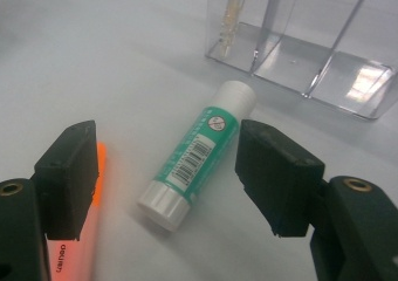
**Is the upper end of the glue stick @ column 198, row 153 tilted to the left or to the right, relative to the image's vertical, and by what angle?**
To the right by 33 degrees

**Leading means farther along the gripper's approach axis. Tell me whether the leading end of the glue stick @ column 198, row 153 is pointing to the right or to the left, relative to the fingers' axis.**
To the right

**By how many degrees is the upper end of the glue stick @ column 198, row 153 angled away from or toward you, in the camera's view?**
Away from me by 30 degrees

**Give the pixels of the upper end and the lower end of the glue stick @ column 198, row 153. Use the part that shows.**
column 243, row 83 and column 154, row 220

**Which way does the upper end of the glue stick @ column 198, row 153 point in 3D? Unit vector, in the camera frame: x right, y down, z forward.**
x=0.48, y=-0.73, z=0.49

